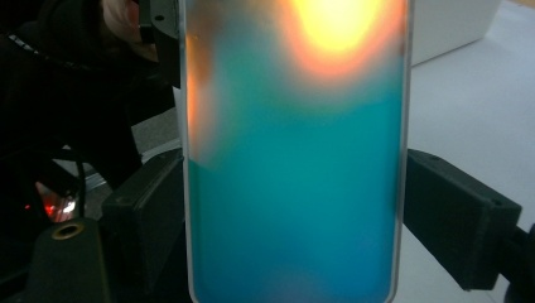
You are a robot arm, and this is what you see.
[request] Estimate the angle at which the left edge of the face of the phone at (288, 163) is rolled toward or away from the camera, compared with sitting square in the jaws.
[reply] 1° away
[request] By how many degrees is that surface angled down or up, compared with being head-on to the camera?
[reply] 1° up
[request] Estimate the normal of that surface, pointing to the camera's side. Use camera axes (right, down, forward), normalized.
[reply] (-0.01, -0.06, -1.00)
